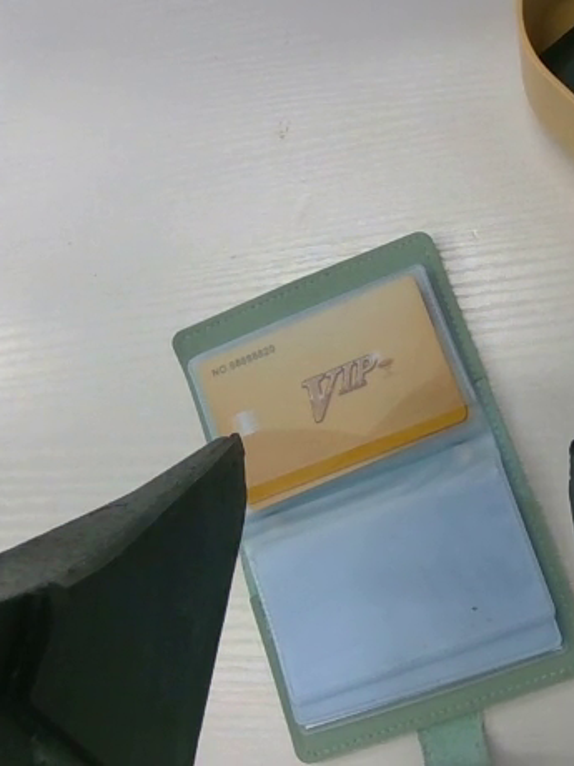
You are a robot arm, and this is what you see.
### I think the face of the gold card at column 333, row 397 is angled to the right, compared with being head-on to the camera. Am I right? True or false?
false

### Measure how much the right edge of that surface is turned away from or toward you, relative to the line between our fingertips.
toward me by 9 degrees

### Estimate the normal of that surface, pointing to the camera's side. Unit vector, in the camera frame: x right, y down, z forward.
(-0.33, -0.13, -0.94)

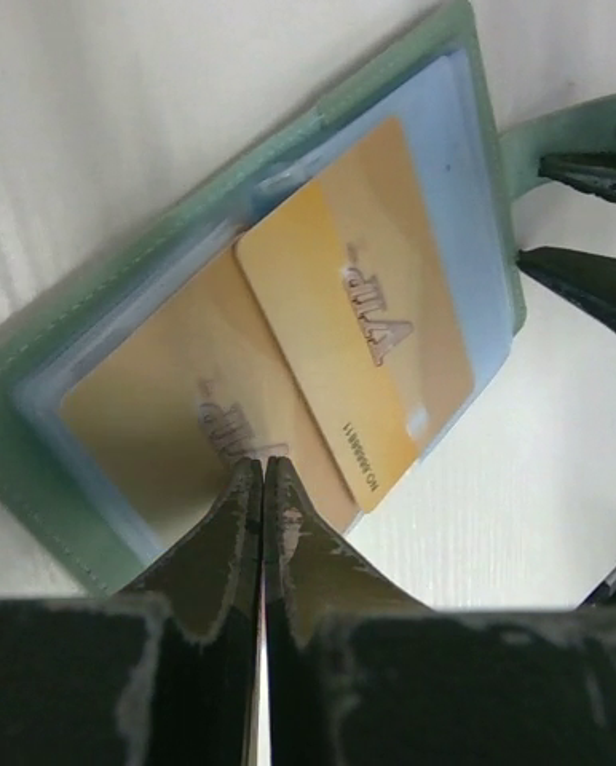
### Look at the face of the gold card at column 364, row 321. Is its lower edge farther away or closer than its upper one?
farther away

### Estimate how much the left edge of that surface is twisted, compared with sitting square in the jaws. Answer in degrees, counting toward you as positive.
40

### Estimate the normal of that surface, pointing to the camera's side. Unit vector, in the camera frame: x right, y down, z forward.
(0.68, 0.22, -0.70)

